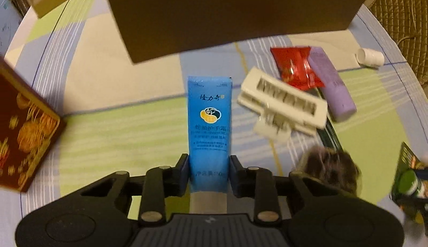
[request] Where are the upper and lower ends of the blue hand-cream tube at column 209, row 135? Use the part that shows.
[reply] column 211, row 76 and column 207, row 193
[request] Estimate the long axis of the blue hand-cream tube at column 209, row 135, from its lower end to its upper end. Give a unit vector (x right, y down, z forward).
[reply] (0.04, -0.93, -0.37)
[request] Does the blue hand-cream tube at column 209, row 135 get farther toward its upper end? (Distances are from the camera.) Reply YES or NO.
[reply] NO
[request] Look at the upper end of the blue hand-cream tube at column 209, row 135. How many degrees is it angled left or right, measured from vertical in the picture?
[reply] 2° right
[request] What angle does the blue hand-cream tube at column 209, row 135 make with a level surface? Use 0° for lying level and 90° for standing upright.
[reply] 43°
